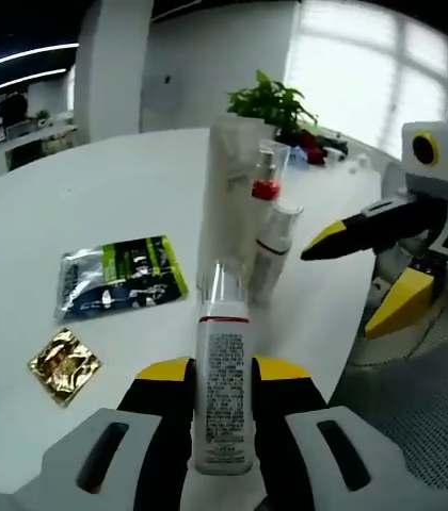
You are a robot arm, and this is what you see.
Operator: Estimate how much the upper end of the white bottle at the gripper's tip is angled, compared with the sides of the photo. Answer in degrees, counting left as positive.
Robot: 1
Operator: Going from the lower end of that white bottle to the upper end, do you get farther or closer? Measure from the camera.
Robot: Farther
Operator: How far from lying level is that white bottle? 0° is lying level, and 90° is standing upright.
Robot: 9 degrees
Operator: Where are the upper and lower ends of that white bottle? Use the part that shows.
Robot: (221, 261) and (224, 474)
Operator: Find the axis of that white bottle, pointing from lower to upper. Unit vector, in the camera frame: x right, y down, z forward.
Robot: [-0.02, -0.75, 0.66]
